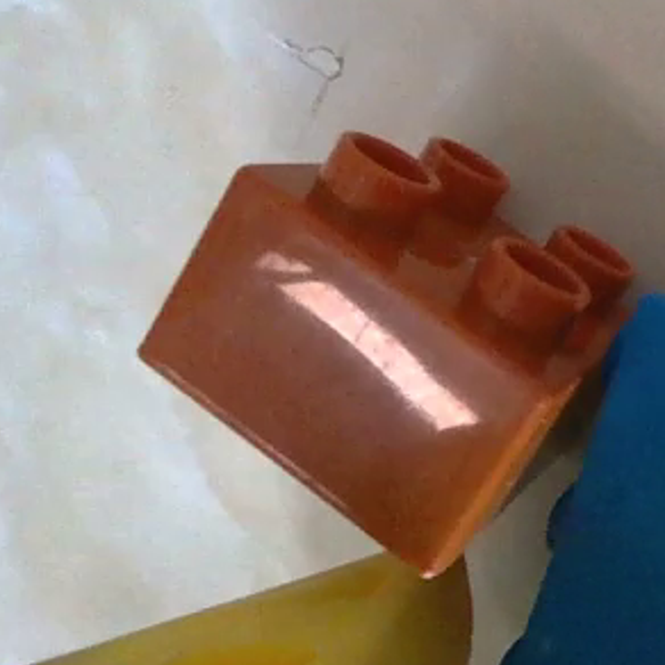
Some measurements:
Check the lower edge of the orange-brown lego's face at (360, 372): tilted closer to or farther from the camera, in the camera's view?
farther from the camera

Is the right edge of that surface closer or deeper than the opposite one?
closer

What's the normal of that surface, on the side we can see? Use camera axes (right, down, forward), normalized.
[-0.53, 0.13, -0.84]

